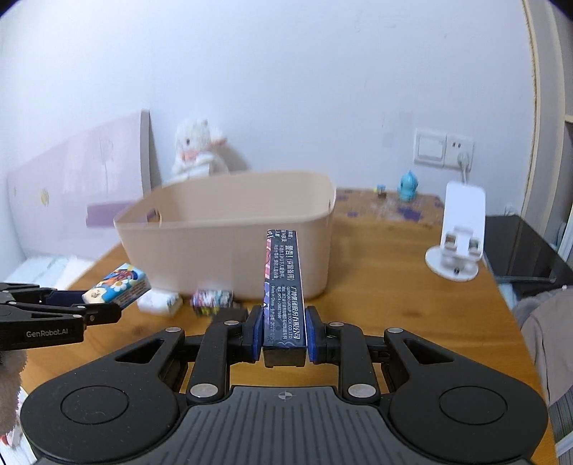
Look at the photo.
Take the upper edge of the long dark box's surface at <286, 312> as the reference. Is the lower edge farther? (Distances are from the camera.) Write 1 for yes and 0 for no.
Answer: 0
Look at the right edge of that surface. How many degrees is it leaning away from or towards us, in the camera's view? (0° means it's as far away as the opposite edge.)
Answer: Towards by 2 deg
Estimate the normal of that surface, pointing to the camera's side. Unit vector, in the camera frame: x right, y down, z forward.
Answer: (-0.02, -0.85, -0.52)
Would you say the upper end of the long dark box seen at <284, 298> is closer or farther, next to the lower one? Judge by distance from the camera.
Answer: Farther
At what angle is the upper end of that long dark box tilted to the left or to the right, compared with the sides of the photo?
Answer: Left by 2 deg
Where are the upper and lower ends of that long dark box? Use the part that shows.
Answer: <282, 229> and <287, 366>
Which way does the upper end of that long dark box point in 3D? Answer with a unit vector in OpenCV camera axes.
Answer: (-0.03, -0.53, 0.85)
